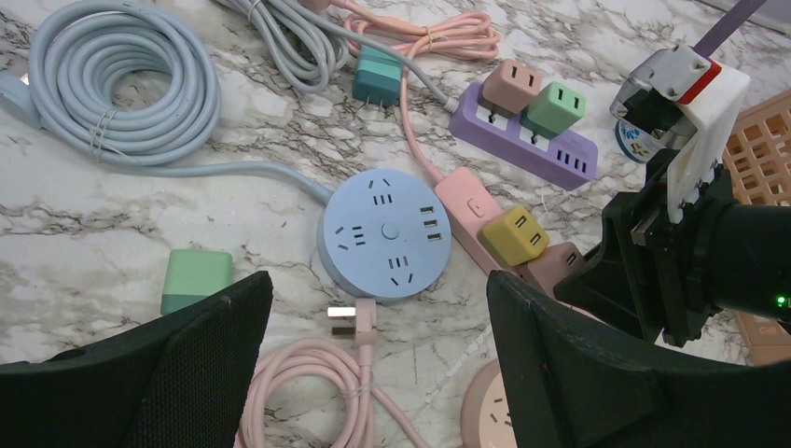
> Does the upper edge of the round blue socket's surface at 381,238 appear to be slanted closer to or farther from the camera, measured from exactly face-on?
farther from the camera
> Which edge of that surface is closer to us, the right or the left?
the left edge
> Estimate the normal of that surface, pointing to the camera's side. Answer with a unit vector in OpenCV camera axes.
x=0.31, y=-0.28, z=-0.91
